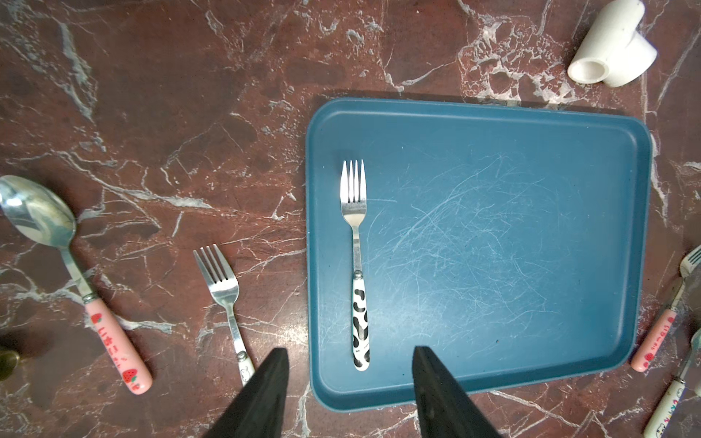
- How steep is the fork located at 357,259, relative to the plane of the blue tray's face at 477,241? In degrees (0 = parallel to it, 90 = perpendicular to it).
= 5 degrees
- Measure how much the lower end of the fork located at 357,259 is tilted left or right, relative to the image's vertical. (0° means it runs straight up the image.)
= right by 3 degrees
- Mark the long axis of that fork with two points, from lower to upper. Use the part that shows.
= 362,370 and 352,160
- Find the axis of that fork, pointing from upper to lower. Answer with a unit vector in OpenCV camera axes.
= [0.05, 1.00, 0.01]
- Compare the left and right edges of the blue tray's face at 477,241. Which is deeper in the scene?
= the right edge
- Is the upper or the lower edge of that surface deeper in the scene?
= the lower edge
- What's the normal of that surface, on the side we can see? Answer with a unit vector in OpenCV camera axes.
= [0.18, 0.08, -0.98]
